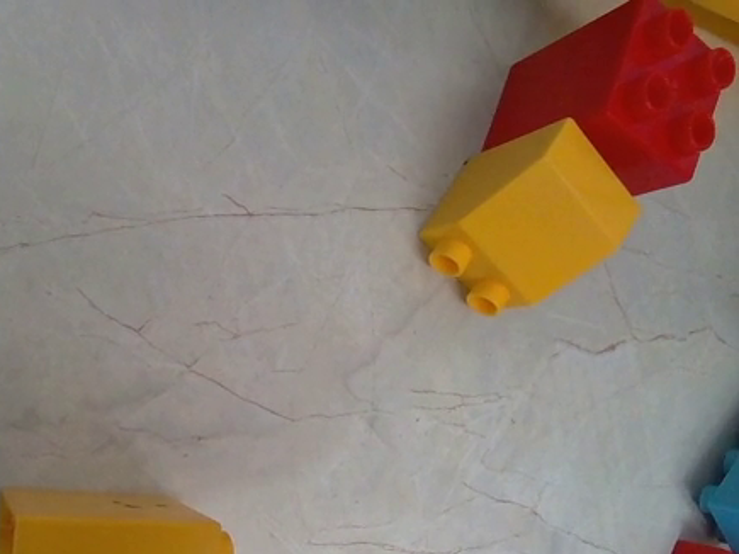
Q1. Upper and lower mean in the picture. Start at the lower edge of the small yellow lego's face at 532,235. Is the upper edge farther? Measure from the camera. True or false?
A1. False.

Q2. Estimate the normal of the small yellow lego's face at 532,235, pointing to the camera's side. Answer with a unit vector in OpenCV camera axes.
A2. [0.05, 0.43, -0.90]

